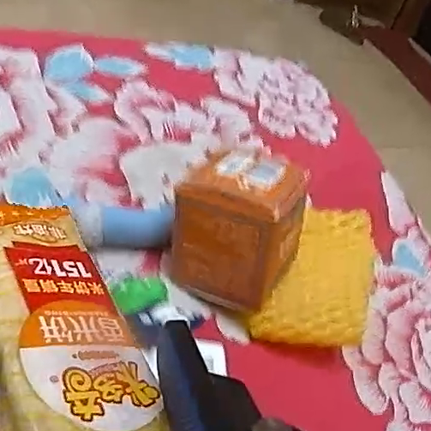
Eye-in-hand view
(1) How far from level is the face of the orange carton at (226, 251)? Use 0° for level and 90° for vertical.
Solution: 87 degrees
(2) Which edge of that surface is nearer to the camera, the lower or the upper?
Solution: upper
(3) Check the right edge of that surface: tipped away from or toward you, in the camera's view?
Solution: toward
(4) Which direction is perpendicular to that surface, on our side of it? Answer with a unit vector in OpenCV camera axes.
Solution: [-0.41, 0.45, -0.79]
